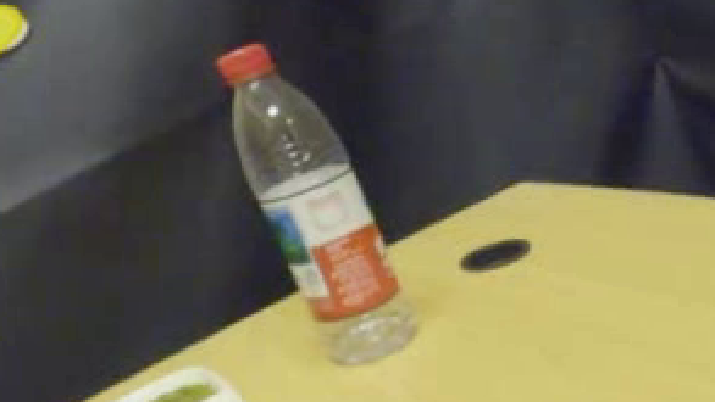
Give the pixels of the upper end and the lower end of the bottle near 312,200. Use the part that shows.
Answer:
239,47 and 375,358
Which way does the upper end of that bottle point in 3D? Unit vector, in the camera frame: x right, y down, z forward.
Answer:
(-0.33, -0.94, -0.05)
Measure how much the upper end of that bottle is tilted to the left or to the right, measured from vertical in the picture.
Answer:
Left by 24 degrees.
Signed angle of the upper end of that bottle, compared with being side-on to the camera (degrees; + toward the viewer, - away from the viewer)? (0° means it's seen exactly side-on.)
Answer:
2
